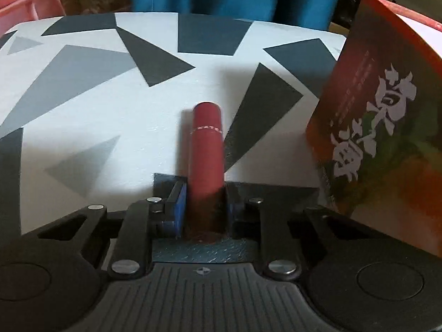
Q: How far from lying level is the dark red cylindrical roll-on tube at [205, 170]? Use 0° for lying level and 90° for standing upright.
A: 4 degrees.
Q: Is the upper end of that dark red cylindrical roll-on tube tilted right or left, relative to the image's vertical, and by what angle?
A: Right by 3 degrees.
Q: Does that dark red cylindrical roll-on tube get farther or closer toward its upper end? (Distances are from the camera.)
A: Farther.
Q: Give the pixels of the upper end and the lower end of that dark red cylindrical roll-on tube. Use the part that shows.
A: [209, 102] and [201, 239]
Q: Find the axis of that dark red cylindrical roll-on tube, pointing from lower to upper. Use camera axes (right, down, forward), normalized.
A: (0.01, -0.79, 0.62)
